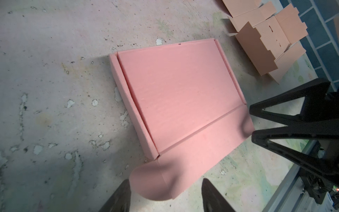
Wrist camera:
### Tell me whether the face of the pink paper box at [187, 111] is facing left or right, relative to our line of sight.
Right.

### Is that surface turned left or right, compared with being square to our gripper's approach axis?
Right.

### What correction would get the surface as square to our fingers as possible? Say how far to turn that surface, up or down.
Turn it down by 40°.

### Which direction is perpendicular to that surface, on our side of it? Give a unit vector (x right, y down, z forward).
(0.40, -0.29, -0.87)

